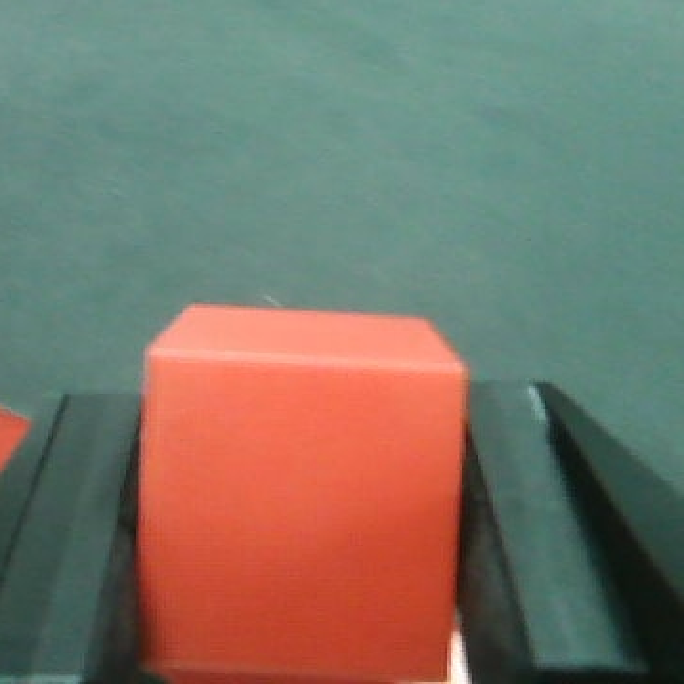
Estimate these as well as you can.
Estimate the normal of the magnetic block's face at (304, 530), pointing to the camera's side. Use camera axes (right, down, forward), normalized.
x=0.10, y=0.27, z=-0.96
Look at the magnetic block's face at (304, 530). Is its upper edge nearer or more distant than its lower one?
nearer
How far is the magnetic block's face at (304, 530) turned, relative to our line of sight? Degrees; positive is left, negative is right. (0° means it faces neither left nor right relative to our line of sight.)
-4
